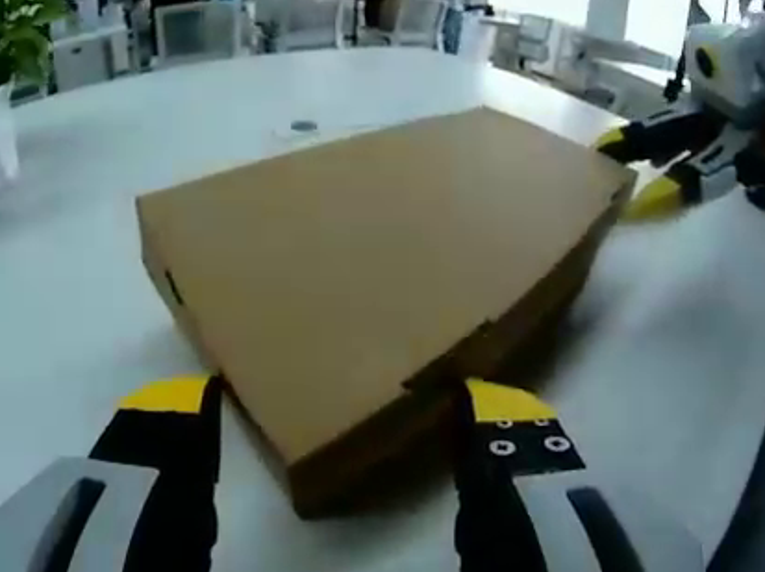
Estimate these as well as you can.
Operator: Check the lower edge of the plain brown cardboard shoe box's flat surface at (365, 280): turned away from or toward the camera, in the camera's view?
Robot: toward the camera
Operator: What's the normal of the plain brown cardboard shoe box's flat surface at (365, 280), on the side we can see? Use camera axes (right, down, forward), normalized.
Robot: (0.10, -0.70, -0.71)
